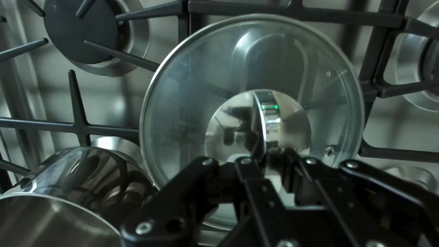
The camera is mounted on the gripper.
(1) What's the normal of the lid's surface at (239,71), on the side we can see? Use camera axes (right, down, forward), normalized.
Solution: [0.08, 0.33, -0.94]
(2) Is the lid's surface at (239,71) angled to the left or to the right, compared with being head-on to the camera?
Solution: Right.
